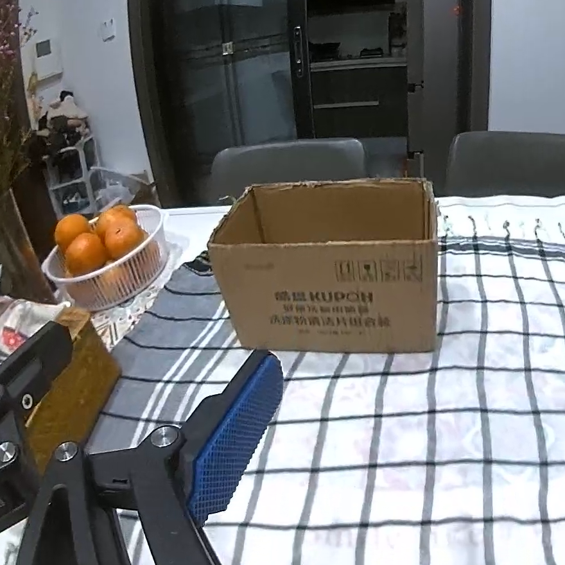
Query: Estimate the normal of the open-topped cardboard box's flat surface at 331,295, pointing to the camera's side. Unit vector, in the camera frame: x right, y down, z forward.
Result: (-0.27, 0.62, -0.74)
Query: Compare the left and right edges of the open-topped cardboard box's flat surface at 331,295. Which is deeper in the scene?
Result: Left.
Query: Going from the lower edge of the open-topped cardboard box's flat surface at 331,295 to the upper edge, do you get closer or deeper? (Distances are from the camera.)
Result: Closer.
